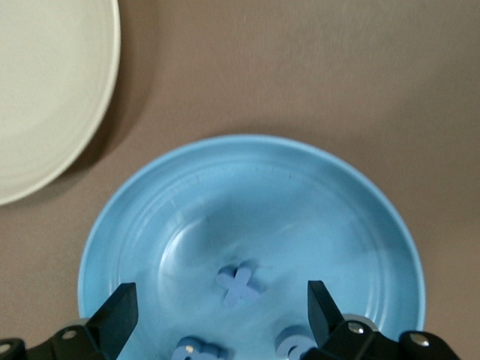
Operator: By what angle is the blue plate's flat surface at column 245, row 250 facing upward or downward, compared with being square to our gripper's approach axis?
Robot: Down by 4 degrees
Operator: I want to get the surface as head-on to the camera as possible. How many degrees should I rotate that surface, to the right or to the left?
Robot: Turn it right by 2 degrees
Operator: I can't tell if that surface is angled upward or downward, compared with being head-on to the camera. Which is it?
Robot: Down
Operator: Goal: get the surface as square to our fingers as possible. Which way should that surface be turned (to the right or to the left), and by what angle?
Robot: Turn it right by 3 degrees
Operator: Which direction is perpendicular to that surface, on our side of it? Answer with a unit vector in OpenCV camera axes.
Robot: (-0.05, 0.17, -0.98)
